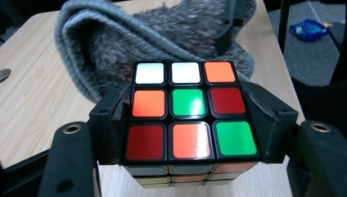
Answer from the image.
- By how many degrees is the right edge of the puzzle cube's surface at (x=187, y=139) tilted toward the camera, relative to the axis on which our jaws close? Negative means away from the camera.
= 1
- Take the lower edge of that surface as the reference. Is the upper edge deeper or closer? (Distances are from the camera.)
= Deeper
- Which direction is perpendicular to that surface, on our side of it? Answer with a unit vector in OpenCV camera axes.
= x=-0.02, y=-0.57, z=-0.82
